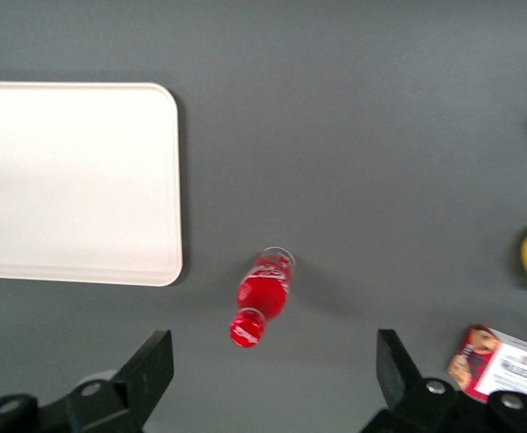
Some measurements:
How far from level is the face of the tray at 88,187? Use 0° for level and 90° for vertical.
0°
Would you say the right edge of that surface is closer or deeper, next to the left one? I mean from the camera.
closer
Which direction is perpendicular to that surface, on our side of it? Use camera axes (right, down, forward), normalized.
x=-0.15, y=0.16, z=-0.97
